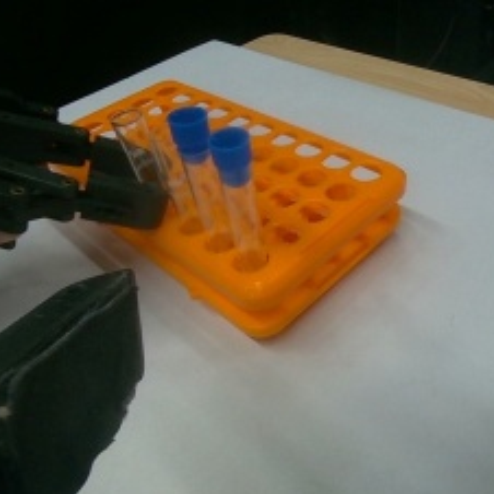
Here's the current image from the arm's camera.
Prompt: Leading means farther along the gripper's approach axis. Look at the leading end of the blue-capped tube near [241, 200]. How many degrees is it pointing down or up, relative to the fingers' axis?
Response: Down by 59°.

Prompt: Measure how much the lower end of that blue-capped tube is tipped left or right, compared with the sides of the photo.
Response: Right by 12°.

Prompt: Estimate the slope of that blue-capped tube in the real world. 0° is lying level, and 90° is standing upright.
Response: 85°.

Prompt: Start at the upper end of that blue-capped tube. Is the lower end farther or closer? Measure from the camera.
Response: Farther.

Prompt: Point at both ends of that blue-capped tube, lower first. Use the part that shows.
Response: [255, 270] and [226, 128]

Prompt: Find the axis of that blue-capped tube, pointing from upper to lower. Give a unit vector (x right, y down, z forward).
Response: [0.14, 0.68, 0.72]

